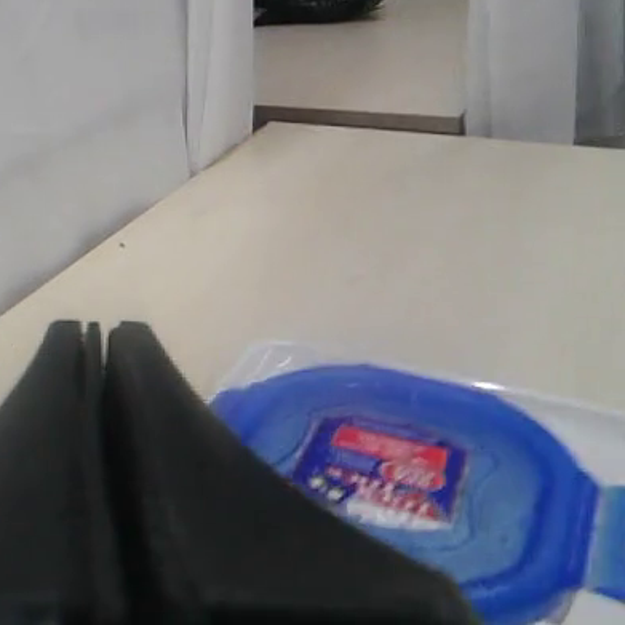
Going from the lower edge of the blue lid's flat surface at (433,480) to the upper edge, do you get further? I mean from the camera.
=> Yes.
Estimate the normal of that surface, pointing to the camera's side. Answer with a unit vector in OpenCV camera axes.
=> [0.03, -0.88, -0.47]
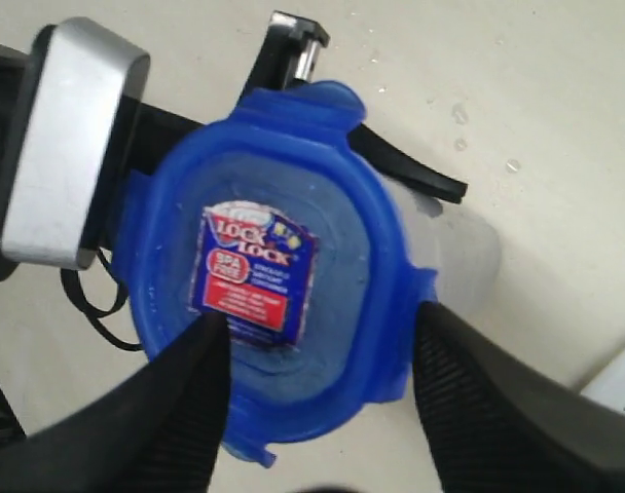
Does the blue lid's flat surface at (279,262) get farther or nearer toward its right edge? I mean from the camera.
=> Nearer.
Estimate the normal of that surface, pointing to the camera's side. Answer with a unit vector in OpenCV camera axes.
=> [-0.43, 0.02, -0.90]
